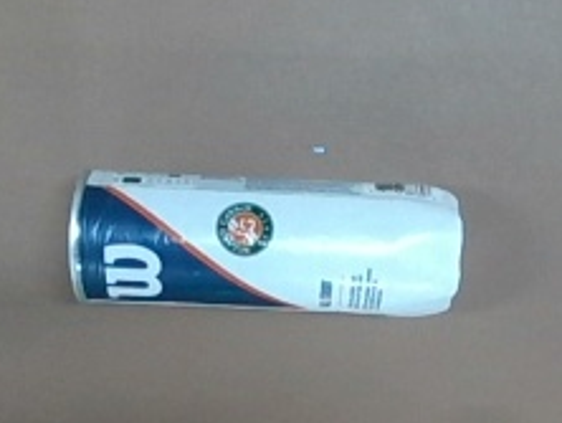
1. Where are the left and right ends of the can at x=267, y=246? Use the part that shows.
x=69, y=235 and x=461, y=256
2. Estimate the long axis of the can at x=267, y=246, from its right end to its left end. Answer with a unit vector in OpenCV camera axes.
(-1.00, -0.06, 0.00)
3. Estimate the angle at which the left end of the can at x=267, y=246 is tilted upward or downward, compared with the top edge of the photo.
3° upward
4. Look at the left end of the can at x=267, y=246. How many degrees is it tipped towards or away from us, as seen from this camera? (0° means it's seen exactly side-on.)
1° away from us
